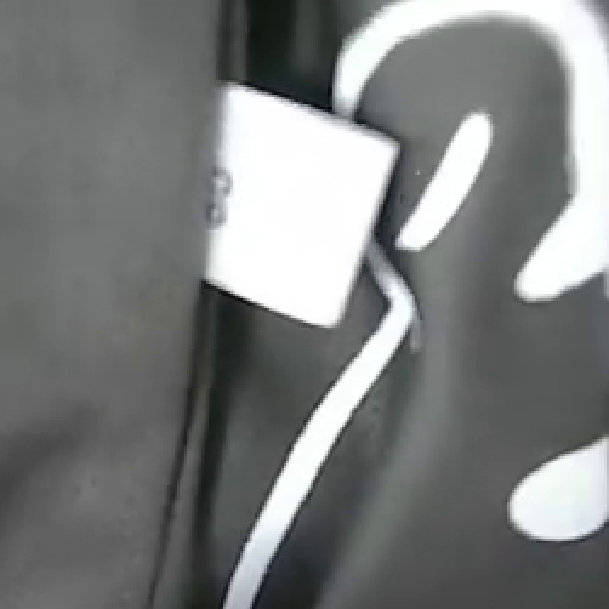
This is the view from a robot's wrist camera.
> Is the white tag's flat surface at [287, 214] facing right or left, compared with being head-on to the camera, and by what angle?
Right by 11°
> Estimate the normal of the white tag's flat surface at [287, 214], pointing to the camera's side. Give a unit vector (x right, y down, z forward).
[0.20, 0.19, -0.96]
